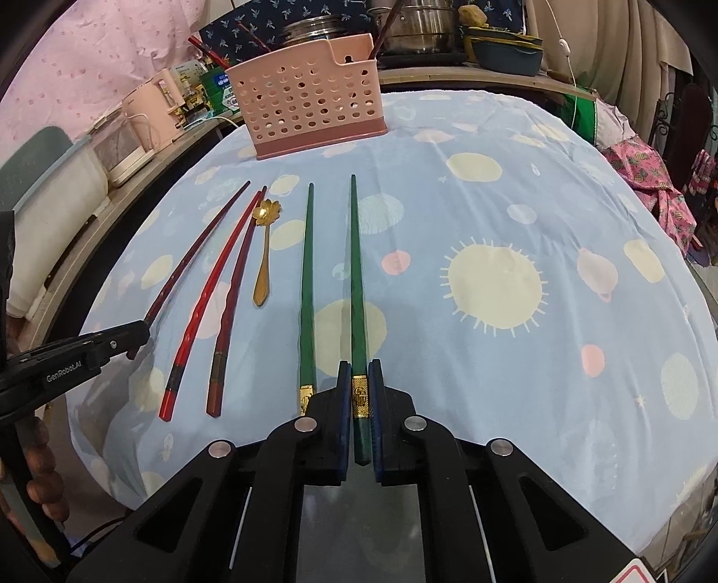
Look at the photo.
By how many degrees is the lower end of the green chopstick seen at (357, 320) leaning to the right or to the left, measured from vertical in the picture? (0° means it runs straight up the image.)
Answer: 2 degrees to the right
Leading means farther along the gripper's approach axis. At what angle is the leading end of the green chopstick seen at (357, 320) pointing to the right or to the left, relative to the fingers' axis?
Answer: 3 degrees to the left
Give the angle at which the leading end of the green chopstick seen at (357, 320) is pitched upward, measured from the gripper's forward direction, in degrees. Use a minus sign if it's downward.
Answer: 36
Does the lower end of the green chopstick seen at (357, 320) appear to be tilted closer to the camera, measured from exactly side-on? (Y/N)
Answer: Y
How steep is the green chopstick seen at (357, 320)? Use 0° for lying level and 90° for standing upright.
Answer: 3 degrees
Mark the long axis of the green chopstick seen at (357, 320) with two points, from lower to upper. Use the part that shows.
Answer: (363, 465) and (352, 175)
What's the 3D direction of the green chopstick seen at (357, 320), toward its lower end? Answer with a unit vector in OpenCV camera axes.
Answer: x=0.03, y=0.75, z=-0.66
